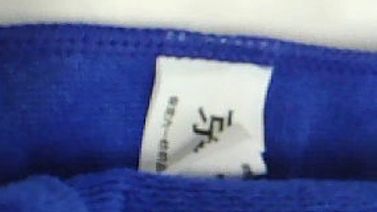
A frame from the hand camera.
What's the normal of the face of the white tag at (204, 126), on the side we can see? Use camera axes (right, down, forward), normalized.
[0.44, 0.00, -0.90]
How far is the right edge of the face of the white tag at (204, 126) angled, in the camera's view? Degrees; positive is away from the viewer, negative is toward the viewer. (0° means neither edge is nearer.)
27
